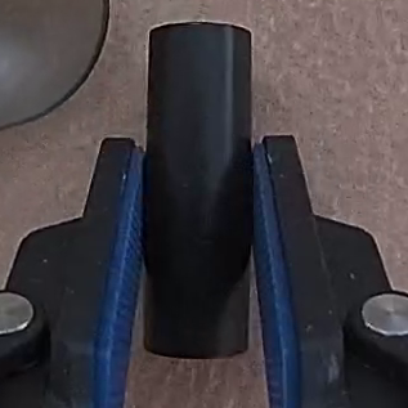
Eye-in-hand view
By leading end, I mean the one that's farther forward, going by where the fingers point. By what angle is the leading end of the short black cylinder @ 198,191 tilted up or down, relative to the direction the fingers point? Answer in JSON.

{"direction": "up", "degrees": 62}

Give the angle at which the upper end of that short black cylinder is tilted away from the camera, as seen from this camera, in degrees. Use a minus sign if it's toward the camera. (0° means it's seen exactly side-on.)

-3

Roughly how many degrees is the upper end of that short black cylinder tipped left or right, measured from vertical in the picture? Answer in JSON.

{"direction": "right", "degrees": 1}

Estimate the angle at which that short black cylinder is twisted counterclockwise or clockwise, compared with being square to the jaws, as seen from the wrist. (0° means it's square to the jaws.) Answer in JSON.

{"direction": "clockwise", "degrees": 1}

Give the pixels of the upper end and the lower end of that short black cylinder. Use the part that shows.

201,22 and 195,359

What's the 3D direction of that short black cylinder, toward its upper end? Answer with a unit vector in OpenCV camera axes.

[0.02, -1.00, -0.07]

